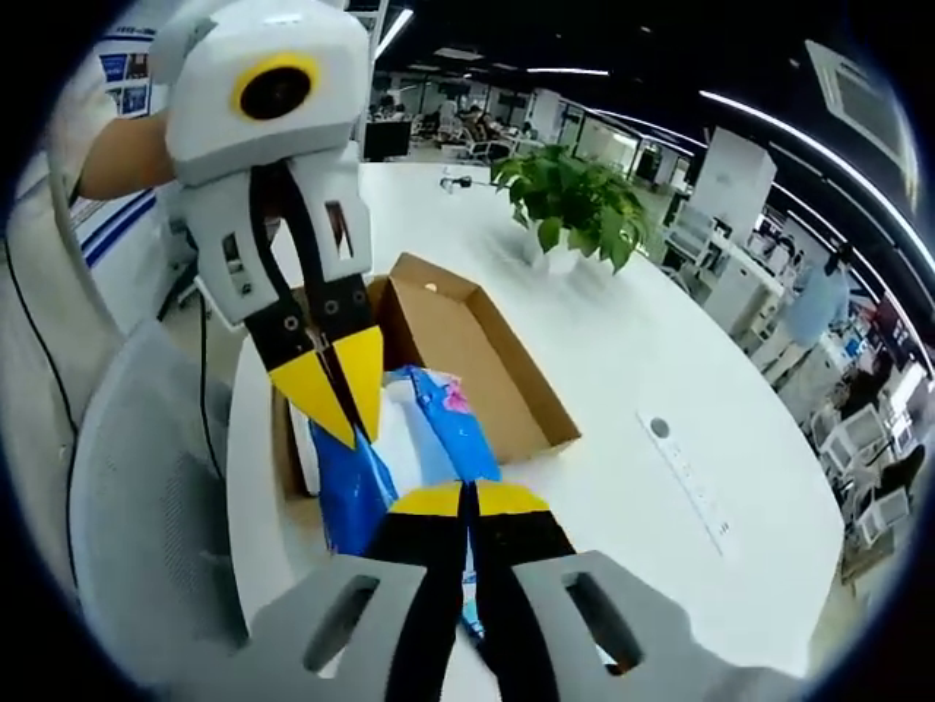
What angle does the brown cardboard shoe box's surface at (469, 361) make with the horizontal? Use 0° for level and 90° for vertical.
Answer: 29 deg
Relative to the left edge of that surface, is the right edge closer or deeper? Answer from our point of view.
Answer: deeper
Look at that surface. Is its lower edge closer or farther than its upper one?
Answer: closer
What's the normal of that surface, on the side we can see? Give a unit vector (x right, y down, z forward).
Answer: x=0.58, y=-0.69, z=-0.43
